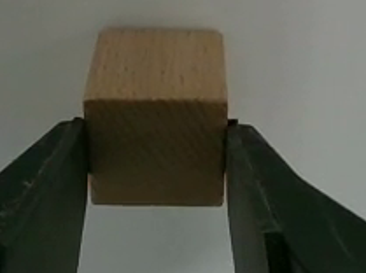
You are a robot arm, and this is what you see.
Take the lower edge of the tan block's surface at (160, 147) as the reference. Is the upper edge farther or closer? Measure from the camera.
closer
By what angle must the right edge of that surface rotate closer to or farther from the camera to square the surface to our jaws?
turn it 1° farther from the camera
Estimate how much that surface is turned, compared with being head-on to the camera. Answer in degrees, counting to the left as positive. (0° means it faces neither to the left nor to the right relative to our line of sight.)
3
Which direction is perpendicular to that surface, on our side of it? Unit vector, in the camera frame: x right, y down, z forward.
[-0.01, 0.60, -0.80]
